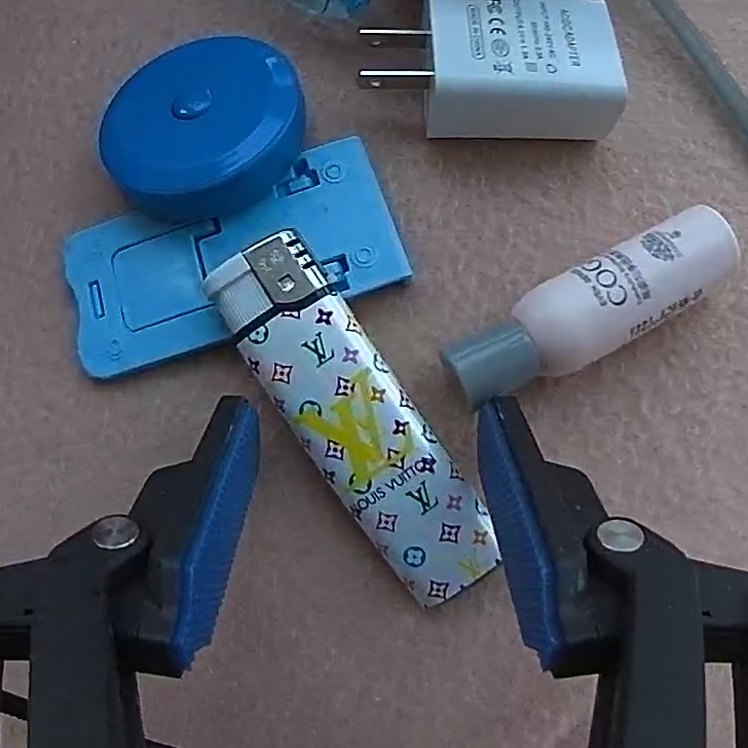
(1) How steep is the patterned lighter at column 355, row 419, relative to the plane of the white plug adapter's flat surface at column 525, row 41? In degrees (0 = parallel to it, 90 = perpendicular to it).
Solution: 5 degrees
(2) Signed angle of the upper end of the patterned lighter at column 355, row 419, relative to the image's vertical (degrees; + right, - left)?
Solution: -35
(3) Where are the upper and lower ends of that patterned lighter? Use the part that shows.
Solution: column 242, row 250 and column 473, row 583
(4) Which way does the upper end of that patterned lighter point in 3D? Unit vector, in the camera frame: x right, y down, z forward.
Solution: [-0.57, -0.82, 0.01]
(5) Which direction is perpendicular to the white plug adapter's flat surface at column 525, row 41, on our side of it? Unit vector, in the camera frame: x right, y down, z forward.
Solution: [0.03, -0.13, -0.99]
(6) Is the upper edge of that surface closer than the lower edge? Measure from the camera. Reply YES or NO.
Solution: NO
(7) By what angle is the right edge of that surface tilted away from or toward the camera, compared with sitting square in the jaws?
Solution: 1 degree away
